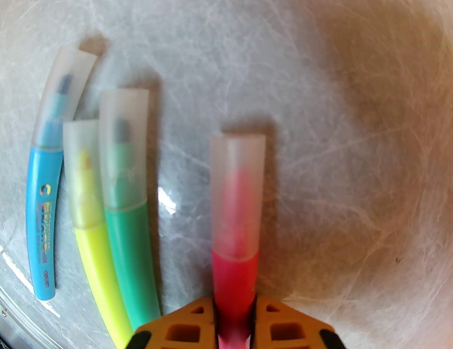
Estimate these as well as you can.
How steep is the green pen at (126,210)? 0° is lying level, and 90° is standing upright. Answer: 3 degrees
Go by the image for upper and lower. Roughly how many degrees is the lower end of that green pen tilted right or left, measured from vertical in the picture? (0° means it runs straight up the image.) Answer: right by 5 degrees
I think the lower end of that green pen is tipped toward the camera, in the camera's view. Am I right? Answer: no
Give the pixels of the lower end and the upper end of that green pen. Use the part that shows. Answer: (147,328) and (126,89)
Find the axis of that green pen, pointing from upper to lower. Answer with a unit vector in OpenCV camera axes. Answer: [-0.05, 0.98, 0.21]
